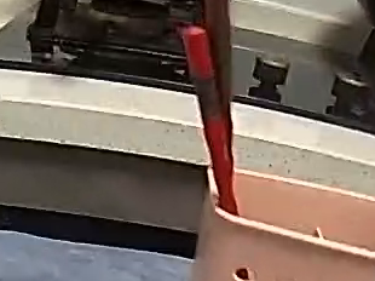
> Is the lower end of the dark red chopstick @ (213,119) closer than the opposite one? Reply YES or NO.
NO
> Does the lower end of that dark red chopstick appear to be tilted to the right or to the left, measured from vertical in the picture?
Right
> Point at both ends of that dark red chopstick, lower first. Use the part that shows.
(232,215) and (193,24)
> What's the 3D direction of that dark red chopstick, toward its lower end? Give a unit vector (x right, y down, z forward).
x=0.19, y=0.90, z=0.39
